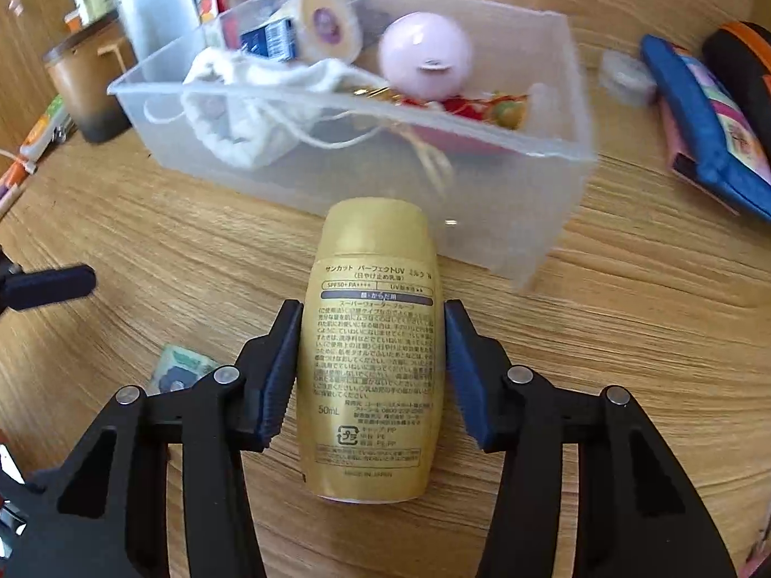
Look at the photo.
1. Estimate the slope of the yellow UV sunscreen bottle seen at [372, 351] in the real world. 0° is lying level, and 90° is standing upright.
10°
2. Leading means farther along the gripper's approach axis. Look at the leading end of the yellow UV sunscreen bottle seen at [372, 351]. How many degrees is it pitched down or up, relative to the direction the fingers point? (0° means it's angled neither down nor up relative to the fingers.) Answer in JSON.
{"direction": "up", "degrees": 47}
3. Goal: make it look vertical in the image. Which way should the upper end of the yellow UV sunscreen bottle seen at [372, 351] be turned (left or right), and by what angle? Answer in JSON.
{"turn": "left", "degrees": 2}
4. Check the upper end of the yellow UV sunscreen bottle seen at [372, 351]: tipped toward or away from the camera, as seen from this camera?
Away
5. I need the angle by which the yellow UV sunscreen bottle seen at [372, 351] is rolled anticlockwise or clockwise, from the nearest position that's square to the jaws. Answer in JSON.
{"direction": "clockwise", "degrees": 2}
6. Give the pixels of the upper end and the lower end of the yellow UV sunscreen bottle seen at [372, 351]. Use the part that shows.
[376, 197] and [368, 502]
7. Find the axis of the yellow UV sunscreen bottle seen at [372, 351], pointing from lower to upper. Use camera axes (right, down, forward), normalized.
x=0.01, y=-0.95, z=0.31
